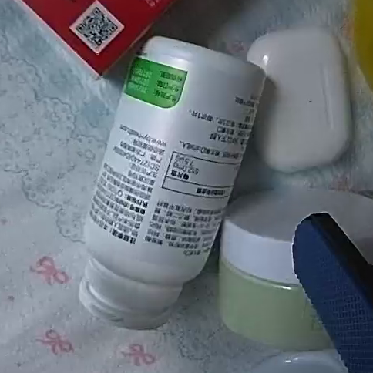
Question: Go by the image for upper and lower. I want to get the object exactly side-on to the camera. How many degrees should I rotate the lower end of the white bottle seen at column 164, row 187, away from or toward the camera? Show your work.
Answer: Ends: lower column 116, row 324; upper column 207, row 47
Axis, upper to lower (right, down, forward): [-0.30, 0.91, 0.28]
Result: turn it 19° toward the camera

